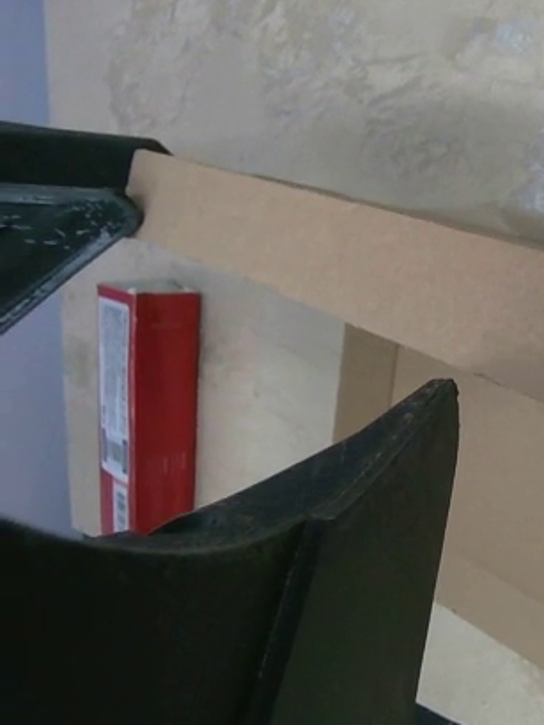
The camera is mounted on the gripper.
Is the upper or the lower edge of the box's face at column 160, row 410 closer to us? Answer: upper
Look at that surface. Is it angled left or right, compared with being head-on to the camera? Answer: right
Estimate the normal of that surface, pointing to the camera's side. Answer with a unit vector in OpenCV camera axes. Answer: x=0.50, y=0.23, z=-0.83
